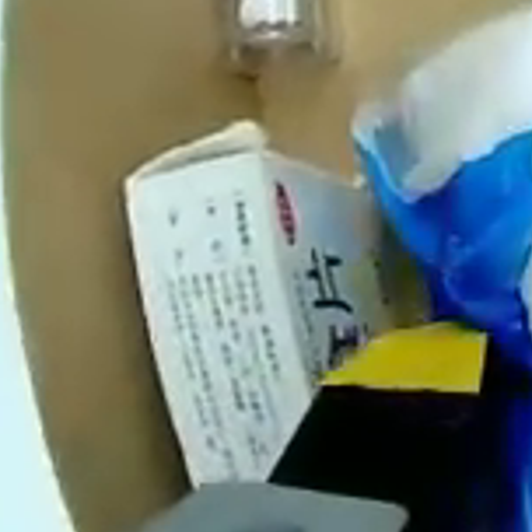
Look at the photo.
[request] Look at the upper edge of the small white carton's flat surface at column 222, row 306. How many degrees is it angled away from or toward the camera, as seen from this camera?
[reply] 6 degrees toward the camera
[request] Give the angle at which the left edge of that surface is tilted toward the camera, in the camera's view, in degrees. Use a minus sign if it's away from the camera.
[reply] -31
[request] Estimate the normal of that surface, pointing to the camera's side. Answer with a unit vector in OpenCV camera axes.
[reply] [-0.47, 0.04, -0.88]
